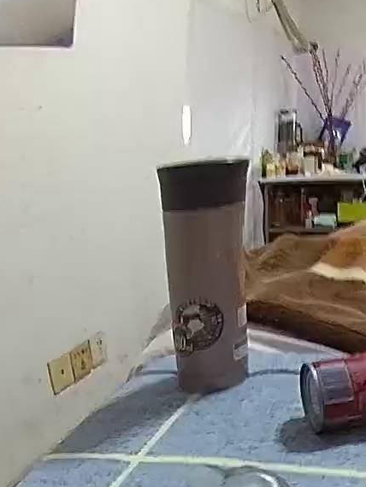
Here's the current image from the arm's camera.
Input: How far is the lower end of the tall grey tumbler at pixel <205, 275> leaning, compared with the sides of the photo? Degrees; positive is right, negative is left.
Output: 5
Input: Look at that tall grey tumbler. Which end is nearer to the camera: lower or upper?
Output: upper
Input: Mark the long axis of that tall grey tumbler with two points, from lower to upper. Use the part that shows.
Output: <219, 391> and <197, 160>
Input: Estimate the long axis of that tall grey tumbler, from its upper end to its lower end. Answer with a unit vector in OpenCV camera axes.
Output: [0.13, 0.98, 0.12]
